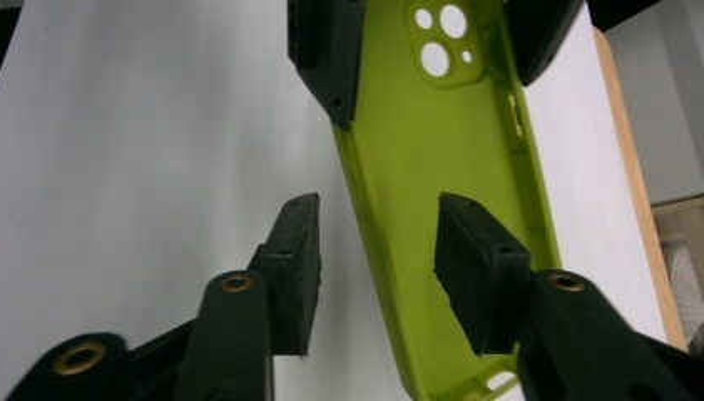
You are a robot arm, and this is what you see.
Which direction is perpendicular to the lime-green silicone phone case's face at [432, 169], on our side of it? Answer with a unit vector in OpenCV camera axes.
x=0.38, y=-0.03, z=-0.92
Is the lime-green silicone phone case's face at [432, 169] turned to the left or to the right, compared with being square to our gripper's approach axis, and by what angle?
23 deg right
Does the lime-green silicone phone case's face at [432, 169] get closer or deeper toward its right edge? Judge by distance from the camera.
deeper
